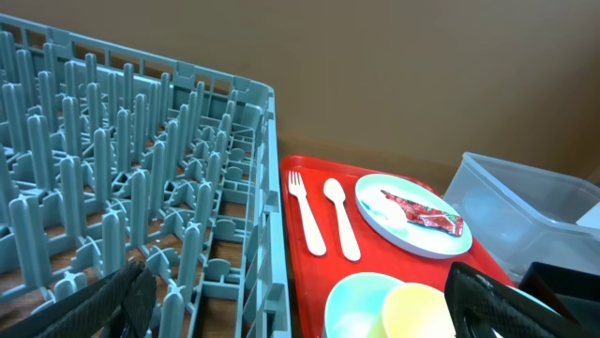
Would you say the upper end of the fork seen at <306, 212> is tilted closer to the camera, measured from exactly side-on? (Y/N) N
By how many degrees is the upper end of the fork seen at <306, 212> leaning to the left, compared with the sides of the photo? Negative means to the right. 18
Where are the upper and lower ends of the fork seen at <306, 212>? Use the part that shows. <292, 171> and <320, 255>
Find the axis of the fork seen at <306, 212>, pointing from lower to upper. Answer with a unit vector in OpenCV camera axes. [-0.20, -0.54, 0.82]
